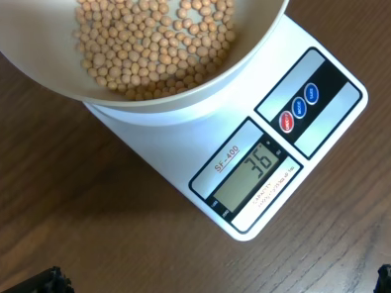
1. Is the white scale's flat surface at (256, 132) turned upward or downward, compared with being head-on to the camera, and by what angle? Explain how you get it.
Normal (right, down, forward): x=0.00, y=-0.14, z=-0.99
Result: Upward by 11°.
